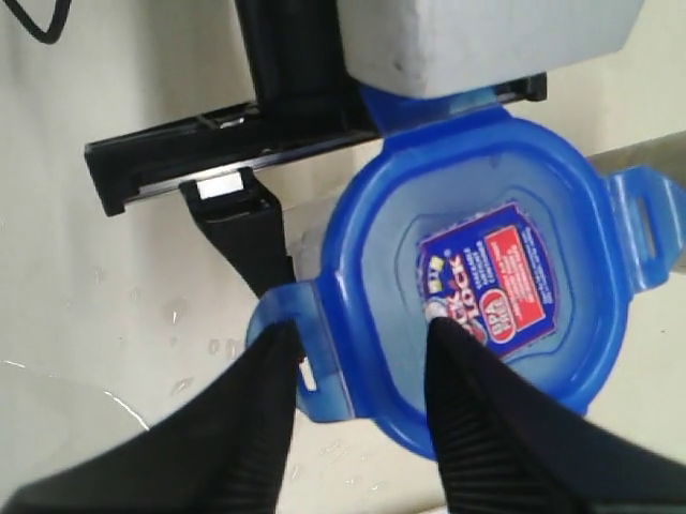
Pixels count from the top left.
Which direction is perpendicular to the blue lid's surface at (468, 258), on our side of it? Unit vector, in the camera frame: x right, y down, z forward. [0.42, 0.05, -0.90]
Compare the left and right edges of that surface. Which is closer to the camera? The left edge.
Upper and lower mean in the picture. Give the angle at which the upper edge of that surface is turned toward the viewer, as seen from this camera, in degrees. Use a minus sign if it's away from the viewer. 4
